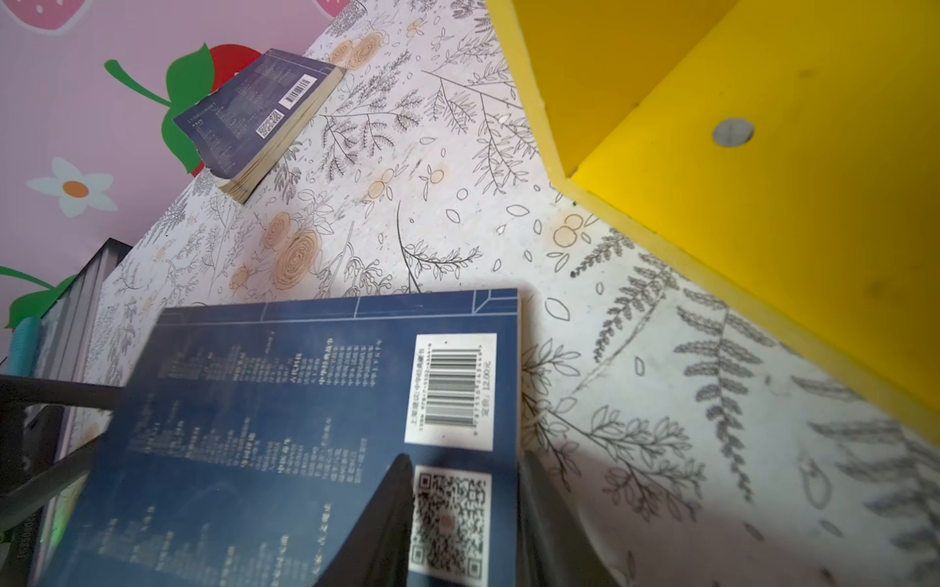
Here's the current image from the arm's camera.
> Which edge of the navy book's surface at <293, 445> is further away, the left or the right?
The left edge.
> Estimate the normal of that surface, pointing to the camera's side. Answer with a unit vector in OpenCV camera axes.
(-0.29, -0.39, -0.87)
